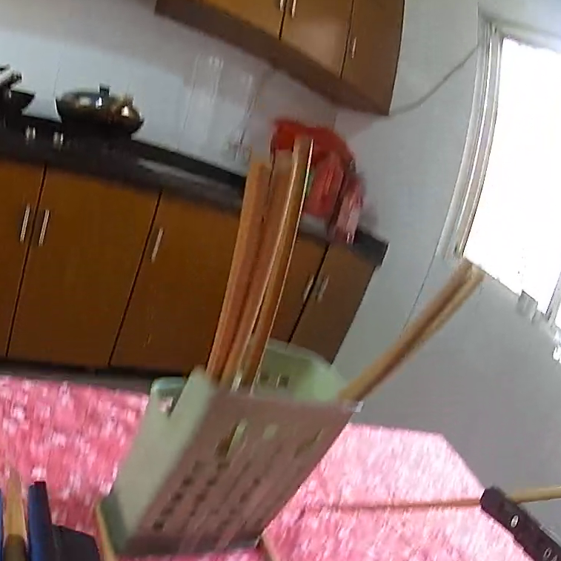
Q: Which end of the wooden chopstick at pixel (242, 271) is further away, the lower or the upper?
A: The lower end.
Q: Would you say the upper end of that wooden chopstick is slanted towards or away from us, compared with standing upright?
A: Towards us.
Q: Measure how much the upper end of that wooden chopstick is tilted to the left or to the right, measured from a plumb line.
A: To the left by 7°.
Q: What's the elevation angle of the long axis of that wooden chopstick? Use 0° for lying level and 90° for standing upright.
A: 68°.
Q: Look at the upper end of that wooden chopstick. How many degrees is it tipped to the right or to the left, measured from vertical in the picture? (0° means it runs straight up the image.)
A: To the right by 14°.
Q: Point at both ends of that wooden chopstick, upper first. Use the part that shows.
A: (264, 161) and (211, 379)
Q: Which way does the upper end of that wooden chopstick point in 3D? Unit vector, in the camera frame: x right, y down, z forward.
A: x=0.29, y=-0.81, z=-0.51
